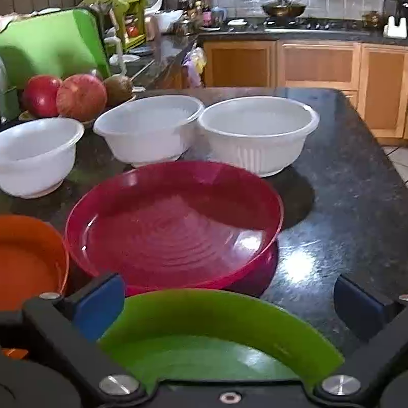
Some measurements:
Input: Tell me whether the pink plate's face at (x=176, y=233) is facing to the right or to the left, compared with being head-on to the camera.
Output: Left.
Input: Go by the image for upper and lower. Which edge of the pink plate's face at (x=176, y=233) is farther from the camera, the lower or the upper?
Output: Upper.
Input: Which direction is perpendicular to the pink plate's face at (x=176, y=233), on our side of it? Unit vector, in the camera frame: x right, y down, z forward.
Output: x=-0.08, y=-0.81, z=-0.58
